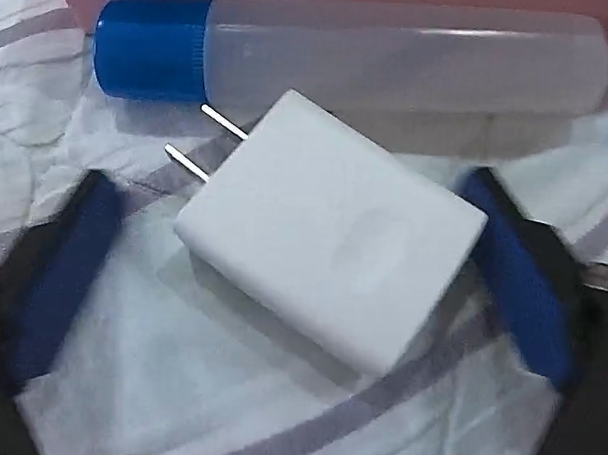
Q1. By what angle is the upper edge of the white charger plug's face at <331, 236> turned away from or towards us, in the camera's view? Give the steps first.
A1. Normal (right, down, forward): (0.00, -0.20, -0.98)
Result: 11 degrees away

